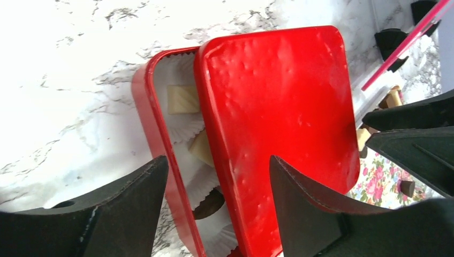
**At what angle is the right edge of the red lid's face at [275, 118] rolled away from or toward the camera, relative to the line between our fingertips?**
32 degrees away.

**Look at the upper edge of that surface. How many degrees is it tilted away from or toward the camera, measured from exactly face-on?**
0 degrees.

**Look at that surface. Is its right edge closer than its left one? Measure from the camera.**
No.

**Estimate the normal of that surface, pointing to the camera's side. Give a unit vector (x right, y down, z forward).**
(0.54, 0.03, -0.84)

